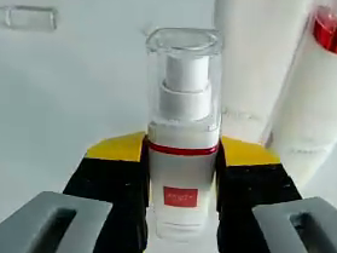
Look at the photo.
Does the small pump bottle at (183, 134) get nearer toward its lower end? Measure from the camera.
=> No.
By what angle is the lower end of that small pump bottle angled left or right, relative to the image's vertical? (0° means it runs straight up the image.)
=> 3° left.
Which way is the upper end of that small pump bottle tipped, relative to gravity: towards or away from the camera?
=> Away.
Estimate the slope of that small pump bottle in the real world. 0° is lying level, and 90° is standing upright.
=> 71°.
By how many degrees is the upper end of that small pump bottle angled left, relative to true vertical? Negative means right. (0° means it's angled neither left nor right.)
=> 5
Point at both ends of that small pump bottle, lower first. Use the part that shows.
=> (177, 238) and (188, 28)
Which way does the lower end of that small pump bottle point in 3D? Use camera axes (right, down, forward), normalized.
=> [-0.03, 0.88, 0.48]
